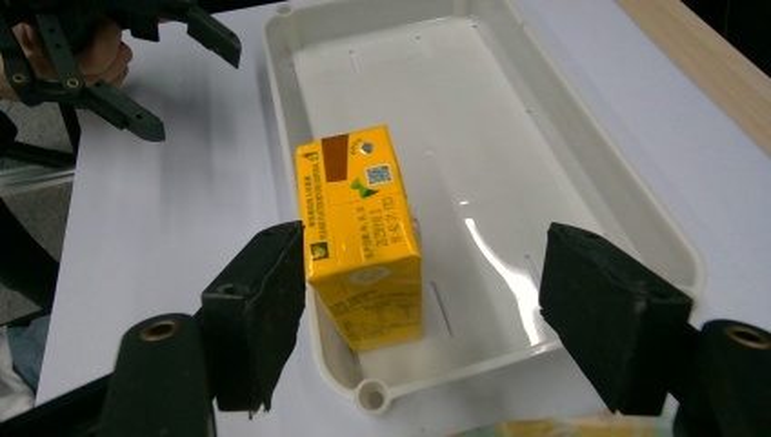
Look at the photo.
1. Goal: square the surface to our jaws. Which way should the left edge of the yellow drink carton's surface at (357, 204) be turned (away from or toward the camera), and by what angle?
turn it toward the camera by 4 degrees
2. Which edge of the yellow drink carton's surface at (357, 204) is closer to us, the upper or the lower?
lower
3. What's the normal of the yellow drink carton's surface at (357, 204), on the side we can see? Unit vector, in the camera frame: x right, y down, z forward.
x=-0.06, y=-0.51, z=-0.86
